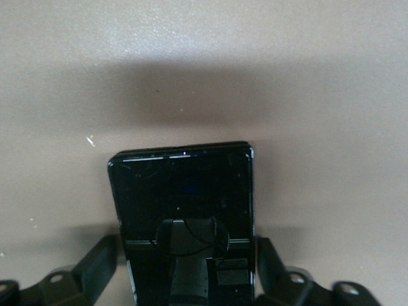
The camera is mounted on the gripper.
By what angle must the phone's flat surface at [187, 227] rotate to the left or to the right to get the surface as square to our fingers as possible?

0°.

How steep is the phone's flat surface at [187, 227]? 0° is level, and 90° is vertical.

4°.

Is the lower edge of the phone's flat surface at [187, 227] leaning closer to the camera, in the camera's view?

No.

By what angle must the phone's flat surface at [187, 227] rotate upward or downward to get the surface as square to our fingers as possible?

Turn it upward by 8°.

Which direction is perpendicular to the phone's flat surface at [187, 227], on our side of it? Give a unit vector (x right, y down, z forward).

x=0.01, y=0.25, z=-0.97

